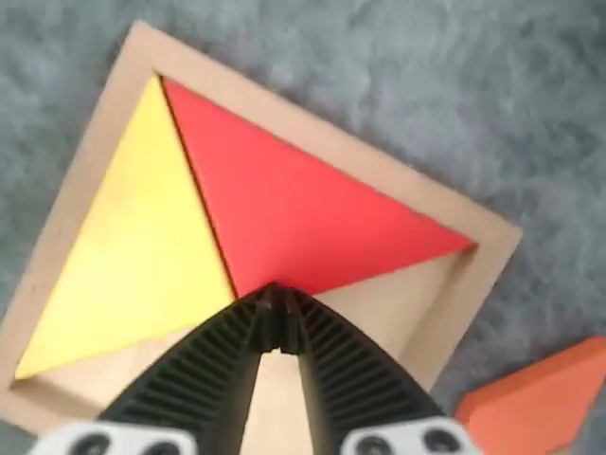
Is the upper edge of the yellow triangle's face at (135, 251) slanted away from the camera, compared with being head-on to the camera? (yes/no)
no
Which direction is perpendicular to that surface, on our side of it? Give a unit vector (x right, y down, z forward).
[-0.02, 0.19, -0.98]
